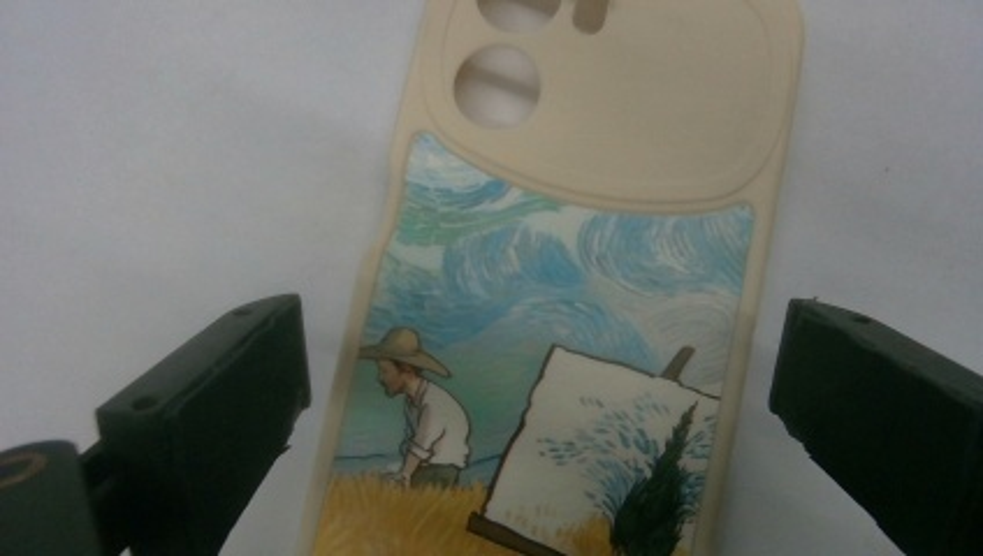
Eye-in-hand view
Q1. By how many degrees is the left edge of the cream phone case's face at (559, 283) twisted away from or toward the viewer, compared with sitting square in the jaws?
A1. 0 degrees

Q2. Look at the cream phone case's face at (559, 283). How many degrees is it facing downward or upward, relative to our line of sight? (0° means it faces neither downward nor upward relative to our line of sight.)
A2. Up by 5 degrees

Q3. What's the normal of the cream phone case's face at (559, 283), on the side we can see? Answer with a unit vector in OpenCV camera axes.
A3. x=0.02, y=-0.09, z=-1.00

